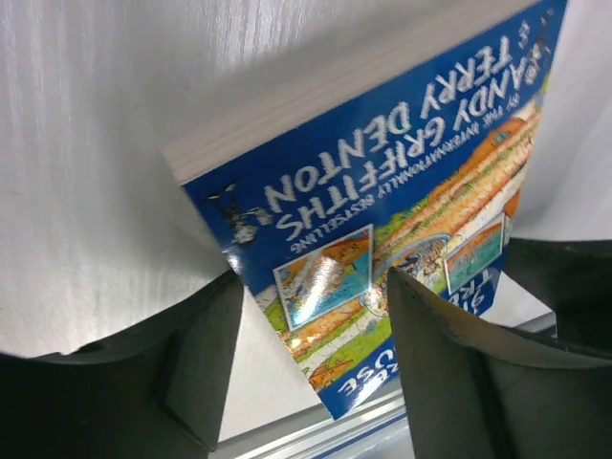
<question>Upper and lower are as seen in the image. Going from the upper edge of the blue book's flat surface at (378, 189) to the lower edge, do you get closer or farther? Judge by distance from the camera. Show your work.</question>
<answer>Normal (right, down, forward): [0.44, 0.57, -0.70]
Result: Farther.</answer>
